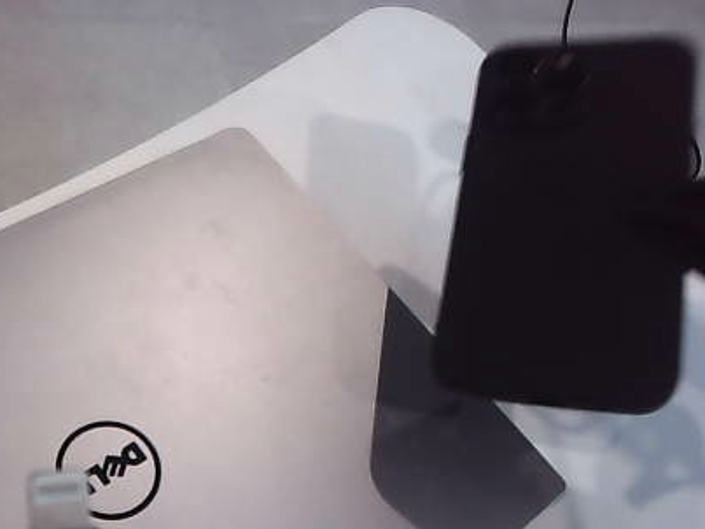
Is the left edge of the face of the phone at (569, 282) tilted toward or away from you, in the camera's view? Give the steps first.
Normal (right, down, forward): [0.35, -0.51, -0.79]
Result: Toward.
